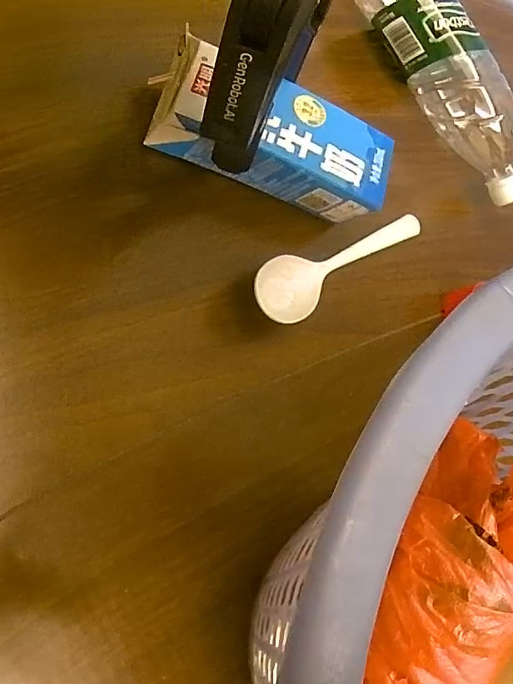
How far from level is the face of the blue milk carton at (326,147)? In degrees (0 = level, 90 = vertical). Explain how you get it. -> Normal (right, down, forward): [0.52, -0.20, -0.83]
Up: [0.53, -0.29, -0.80]
Result: 5 degrees.
